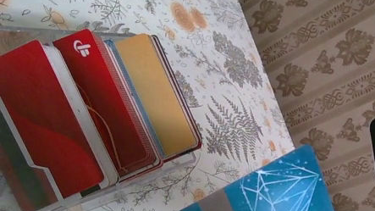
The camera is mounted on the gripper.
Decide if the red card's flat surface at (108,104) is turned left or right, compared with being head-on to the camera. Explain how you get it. Normal (right, down, forward): (-0.14, -0.17, -0.97)
Result: left
